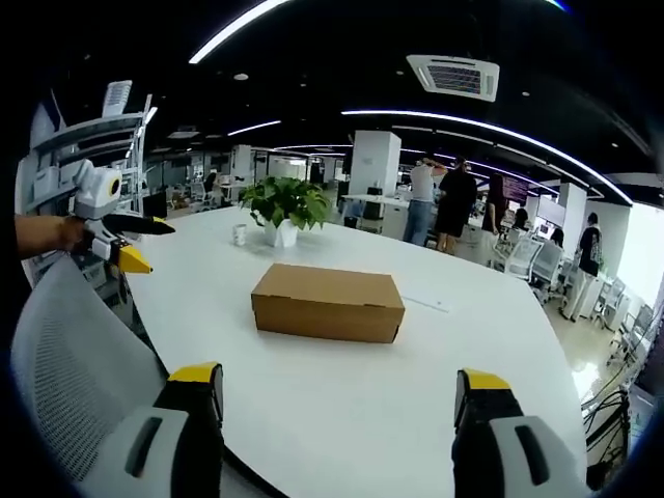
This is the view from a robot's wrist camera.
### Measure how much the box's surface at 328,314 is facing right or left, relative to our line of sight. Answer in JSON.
{"direction": "left", "degrees": 5}

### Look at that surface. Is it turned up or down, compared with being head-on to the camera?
Down

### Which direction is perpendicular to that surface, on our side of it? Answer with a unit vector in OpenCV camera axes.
[-0.06, 0.34, -0.94]

